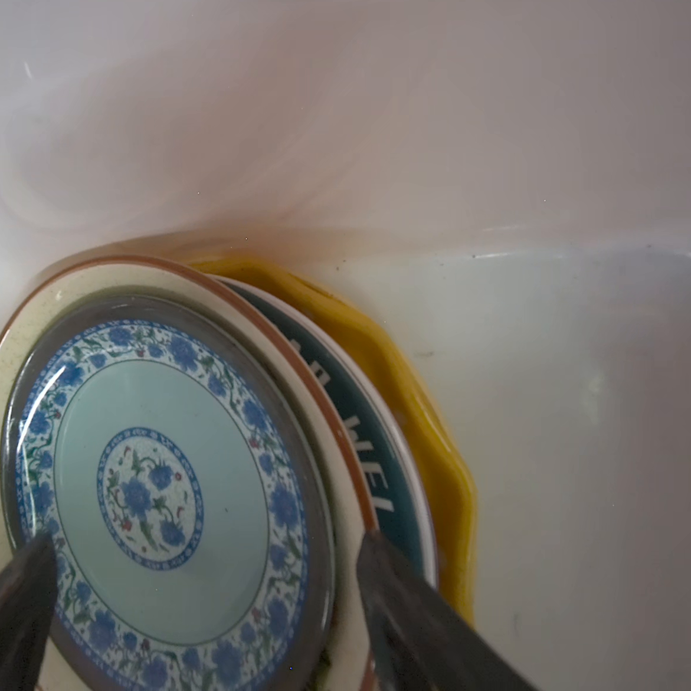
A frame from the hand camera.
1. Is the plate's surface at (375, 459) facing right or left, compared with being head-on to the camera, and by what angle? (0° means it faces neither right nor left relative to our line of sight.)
Right by 3 degrees
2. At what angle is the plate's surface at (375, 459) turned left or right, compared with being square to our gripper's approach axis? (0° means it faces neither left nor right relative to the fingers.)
Left by 22 degrees
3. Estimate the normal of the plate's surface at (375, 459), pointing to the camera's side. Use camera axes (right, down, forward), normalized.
[0.00, -0.01, -1.00]
